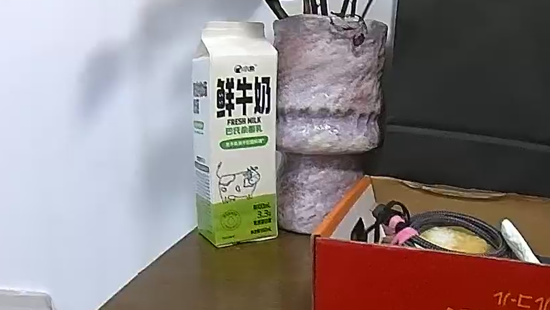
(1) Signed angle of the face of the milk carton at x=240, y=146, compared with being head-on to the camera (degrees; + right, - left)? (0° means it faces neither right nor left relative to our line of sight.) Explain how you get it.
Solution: Normal (right, down, forward): x=0.39, y=0.12, z=-0.91
Result: 19
